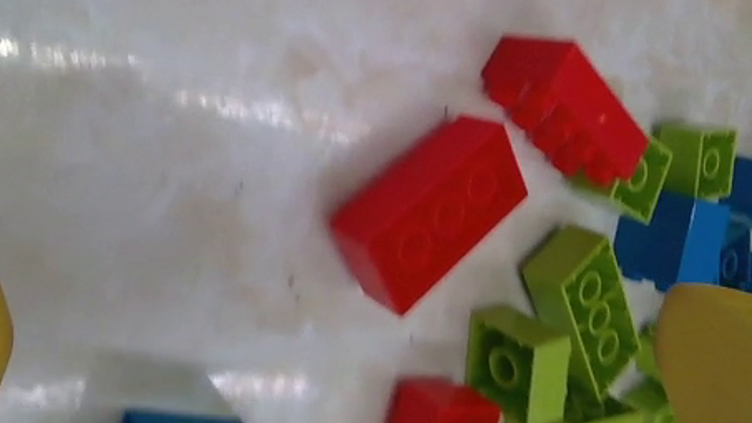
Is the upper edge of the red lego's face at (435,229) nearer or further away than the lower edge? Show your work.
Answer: Normal (right, down, forward): [0.61, 0.26, -0.75]
Result: Nearer.
